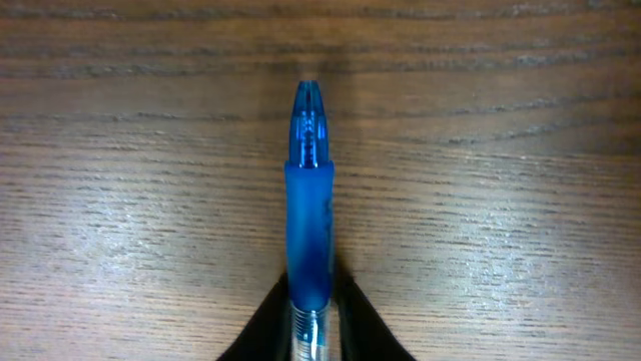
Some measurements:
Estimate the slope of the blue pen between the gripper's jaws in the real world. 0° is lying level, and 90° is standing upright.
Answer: 6 degrees
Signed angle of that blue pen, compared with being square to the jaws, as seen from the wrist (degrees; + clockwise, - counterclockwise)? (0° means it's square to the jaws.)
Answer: -1
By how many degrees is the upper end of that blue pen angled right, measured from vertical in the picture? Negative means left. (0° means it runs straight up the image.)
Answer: -1
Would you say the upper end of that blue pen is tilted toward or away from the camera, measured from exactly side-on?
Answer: toward the camera
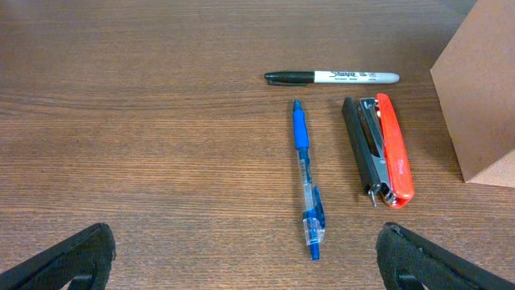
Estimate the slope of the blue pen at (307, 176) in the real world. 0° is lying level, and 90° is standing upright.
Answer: 1 degree
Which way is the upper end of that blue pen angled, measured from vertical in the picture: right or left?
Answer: left
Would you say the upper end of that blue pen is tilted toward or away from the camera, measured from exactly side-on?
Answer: away from the camera
